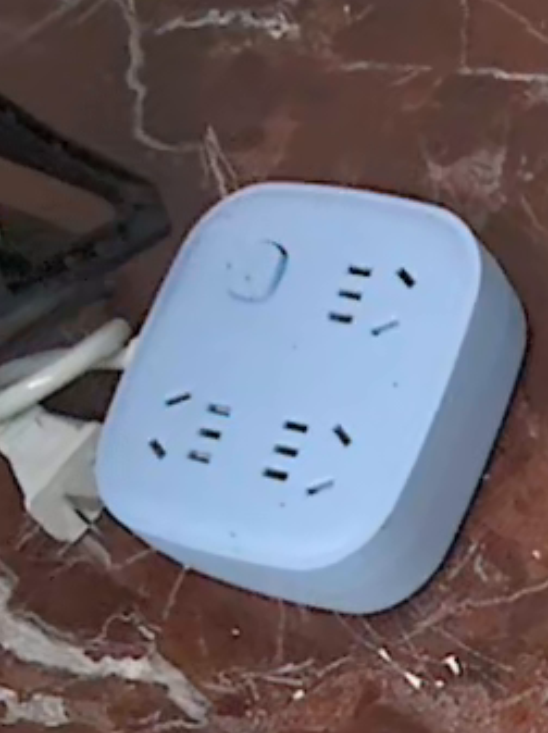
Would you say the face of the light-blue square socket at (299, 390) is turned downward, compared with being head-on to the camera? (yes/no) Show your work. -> Normal (right, down, forward): (-0.53, -0.49, -0.69)
Result: No.
